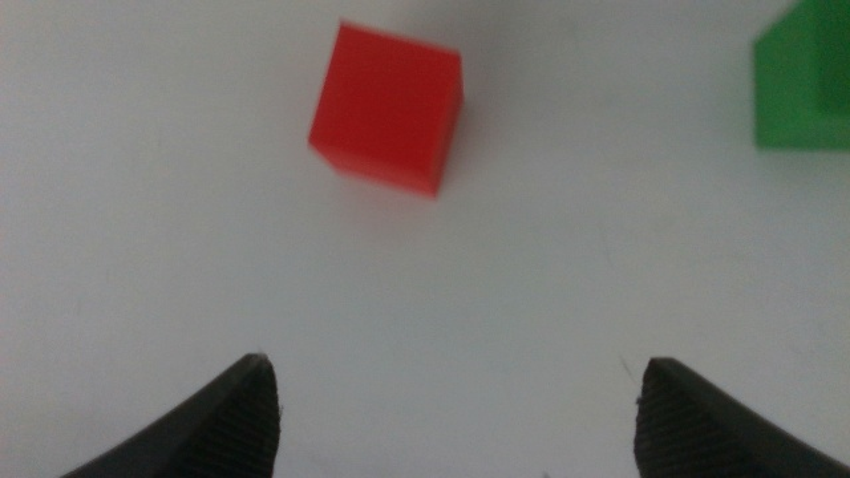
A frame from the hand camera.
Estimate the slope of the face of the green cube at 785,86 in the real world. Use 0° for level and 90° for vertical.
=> 85°
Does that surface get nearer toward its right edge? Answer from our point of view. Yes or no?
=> Yes
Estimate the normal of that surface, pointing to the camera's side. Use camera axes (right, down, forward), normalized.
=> x=-0.99, y=0.02, z=0.15
